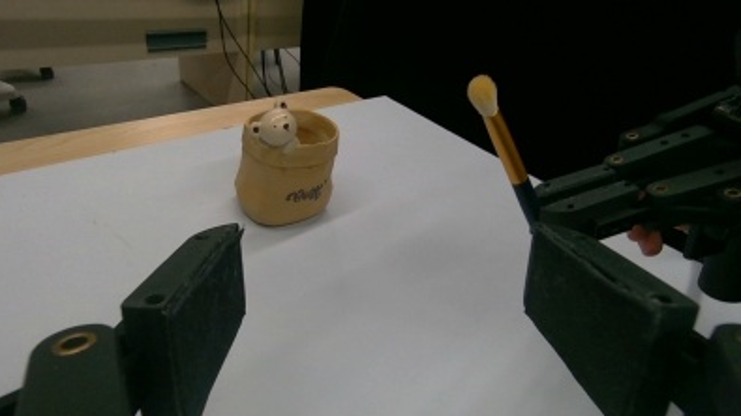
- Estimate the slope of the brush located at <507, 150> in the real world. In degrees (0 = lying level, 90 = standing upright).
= 48°.
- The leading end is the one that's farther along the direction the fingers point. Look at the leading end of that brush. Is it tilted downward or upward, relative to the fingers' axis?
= Downward.
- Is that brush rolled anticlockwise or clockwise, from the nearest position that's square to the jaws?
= Anticlockwise.
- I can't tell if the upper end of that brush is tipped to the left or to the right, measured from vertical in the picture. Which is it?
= To the left.
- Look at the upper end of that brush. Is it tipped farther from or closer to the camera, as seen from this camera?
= Closer to the camera.
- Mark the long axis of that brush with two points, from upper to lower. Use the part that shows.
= <475, 77> and <538, 223>
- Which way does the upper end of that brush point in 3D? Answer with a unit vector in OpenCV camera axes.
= x=-0.50, y=-0.67, z=-0.55
